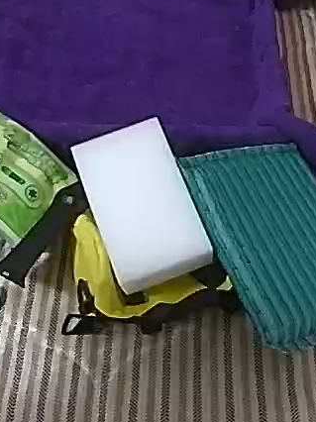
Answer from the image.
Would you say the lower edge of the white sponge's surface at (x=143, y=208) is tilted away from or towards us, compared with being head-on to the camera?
Towards.
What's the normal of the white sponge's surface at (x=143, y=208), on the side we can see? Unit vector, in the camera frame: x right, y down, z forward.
[-0.11, -0.30, -0.95]
